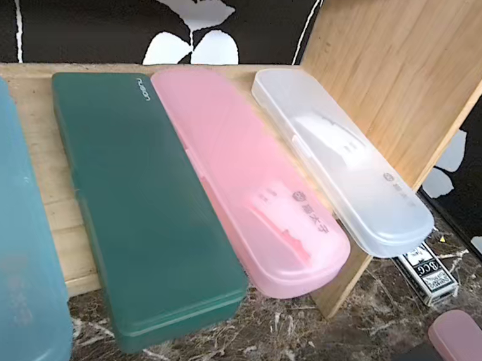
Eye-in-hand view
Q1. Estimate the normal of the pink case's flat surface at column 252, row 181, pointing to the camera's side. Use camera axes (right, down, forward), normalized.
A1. [0.23, -0.71, -0.67]

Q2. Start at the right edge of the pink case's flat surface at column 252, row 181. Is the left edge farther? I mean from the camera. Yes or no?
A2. No

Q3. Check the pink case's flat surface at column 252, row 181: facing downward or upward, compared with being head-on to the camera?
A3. Up

